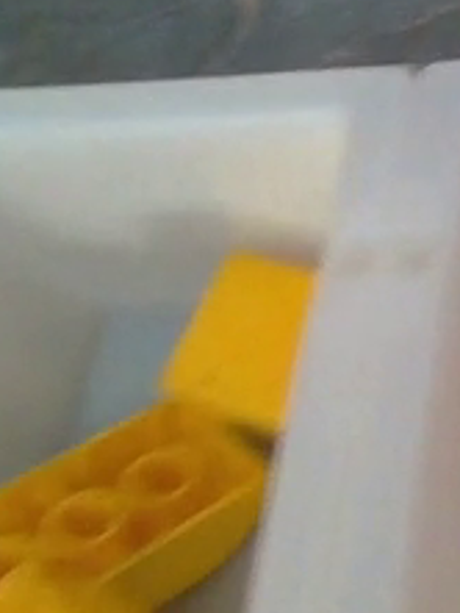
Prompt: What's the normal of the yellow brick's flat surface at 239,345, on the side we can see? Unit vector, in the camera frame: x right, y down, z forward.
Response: (-0.53, -0.36, -0.77)

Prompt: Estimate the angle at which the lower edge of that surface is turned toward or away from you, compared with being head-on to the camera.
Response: toward by 23 degrees

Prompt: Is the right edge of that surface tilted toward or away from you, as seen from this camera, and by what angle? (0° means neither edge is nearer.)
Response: toward by 34 degrees

